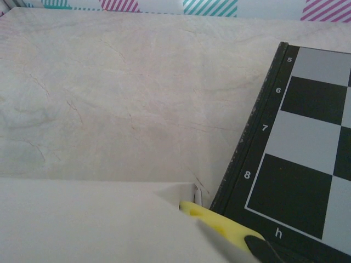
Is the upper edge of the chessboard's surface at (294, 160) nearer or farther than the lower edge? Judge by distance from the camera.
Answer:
Farther
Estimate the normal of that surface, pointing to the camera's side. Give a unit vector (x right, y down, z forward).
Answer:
[-0.15, -0.55, -0.82]
